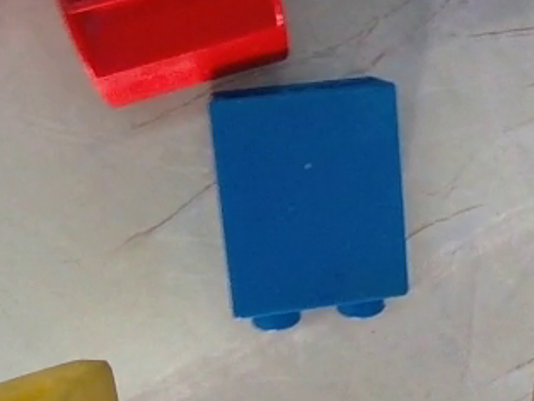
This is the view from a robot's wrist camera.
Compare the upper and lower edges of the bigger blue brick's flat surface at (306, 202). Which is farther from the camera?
the lower edge

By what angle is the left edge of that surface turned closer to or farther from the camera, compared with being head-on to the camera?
closer to the camera by 7 degrees

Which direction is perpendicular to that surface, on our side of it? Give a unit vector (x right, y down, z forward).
[0.07, 0.25, -0.97]

